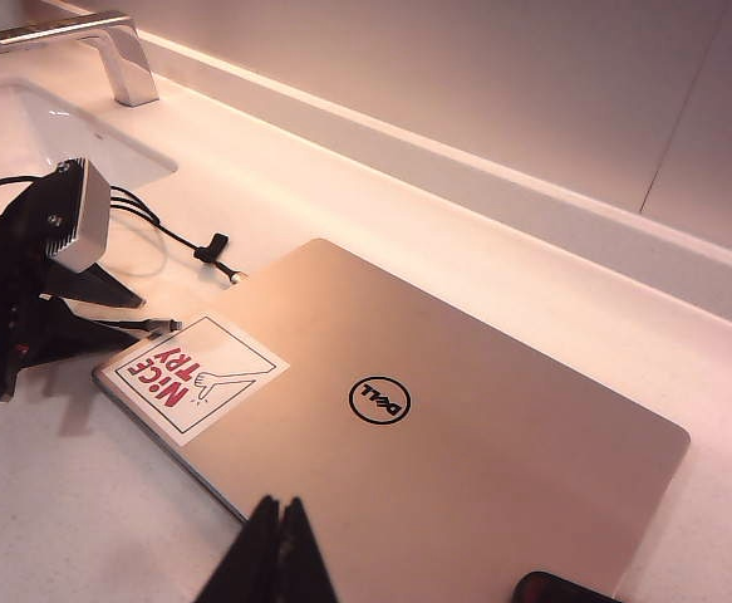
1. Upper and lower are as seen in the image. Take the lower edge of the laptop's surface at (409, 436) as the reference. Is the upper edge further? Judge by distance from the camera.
Yes.
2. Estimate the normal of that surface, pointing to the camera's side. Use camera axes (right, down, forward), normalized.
(0.06, -0.76, -0.65)
